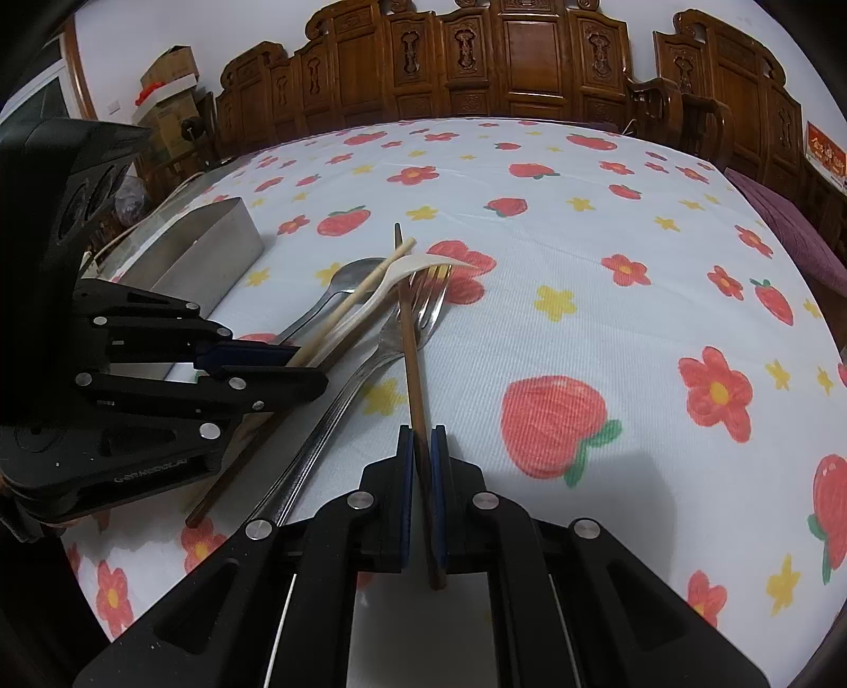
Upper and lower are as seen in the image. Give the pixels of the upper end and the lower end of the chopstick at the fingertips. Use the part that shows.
(404, 279) and (435, 589)

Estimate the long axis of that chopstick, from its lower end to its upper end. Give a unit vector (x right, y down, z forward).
(-0.10, -0.78, 0.62)

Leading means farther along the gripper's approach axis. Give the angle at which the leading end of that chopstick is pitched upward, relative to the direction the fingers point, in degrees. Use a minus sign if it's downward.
39

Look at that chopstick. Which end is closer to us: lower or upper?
Lower.

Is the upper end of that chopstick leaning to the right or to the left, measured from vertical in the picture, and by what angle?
Left by 6 degrees.

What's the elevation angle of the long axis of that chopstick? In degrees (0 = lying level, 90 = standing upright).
3 degrees.

